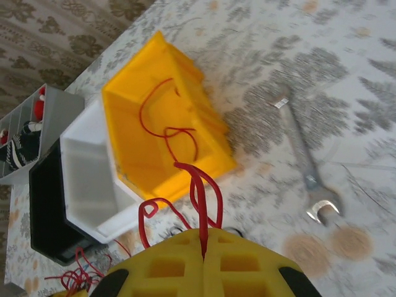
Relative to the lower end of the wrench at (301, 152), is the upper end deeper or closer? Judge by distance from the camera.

Deeper.

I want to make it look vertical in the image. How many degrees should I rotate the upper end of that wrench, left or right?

Turn it 22 deg right.

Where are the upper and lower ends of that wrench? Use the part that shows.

(275, 87) and (329, 223)

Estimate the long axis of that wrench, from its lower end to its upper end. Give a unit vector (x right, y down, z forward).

x=-0.21, y=-0.90, z=0.38

